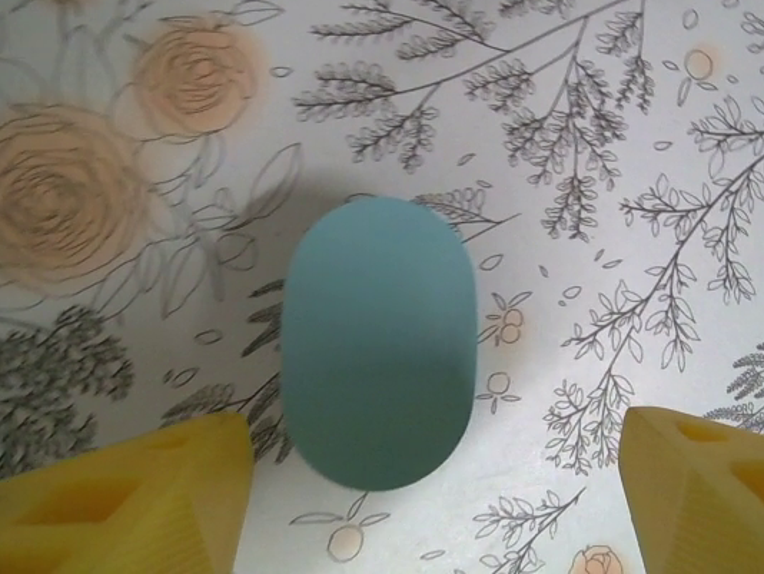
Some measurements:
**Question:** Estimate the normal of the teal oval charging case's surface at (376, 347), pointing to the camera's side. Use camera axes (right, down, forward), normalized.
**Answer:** [0.10, 0.02, -1.00]

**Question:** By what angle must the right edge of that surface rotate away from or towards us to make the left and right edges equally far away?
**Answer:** Turn it 5° towards us

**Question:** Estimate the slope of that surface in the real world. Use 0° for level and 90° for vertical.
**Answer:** 2°

